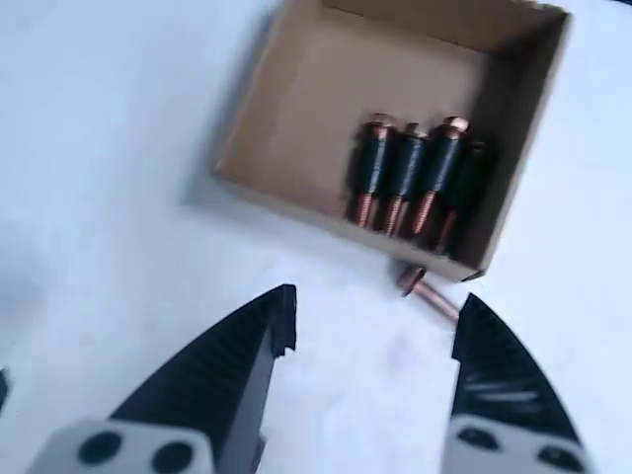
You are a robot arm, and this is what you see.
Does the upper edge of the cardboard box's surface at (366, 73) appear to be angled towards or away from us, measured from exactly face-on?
away from us

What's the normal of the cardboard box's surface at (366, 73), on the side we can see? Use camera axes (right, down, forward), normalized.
(-0.11, -0.19, -0.98)

